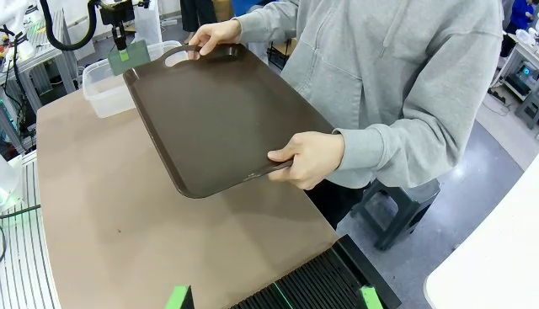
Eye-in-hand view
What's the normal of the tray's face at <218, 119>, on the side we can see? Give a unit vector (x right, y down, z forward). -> x=0.16, y=-0.68, z=-0.72
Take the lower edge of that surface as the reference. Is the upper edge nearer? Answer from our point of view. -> no
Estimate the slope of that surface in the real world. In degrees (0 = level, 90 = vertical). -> 4 degrees
